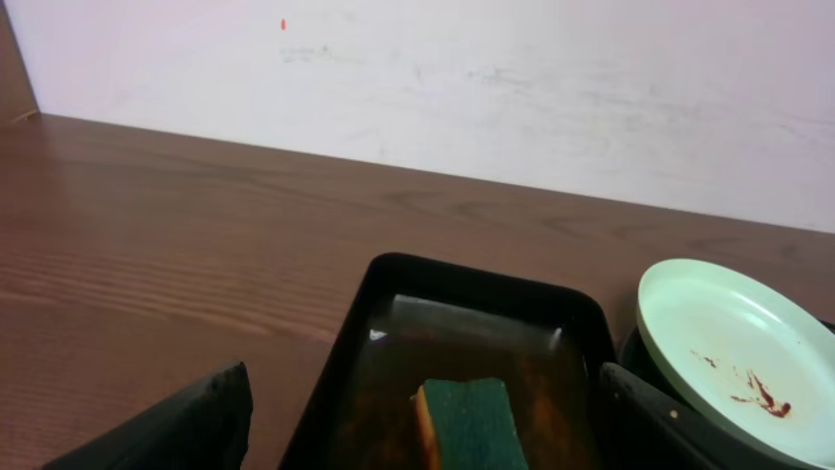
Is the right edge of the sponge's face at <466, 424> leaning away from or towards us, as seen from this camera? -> Away
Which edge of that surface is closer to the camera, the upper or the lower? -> Lower
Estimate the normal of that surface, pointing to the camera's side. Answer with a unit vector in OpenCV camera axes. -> [0.10, -0.85, -0.52]
